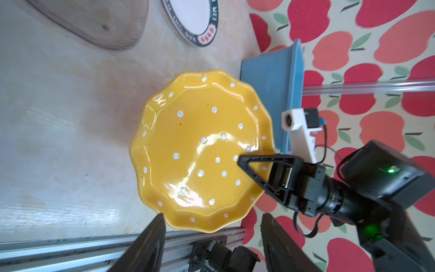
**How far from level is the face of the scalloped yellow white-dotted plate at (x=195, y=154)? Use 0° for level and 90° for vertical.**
35°

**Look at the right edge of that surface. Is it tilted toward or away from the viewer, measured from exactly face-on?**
away

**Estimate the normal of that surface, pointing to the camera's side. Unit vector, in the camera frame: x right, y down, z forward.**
[0.36, 0.06, -0.93]

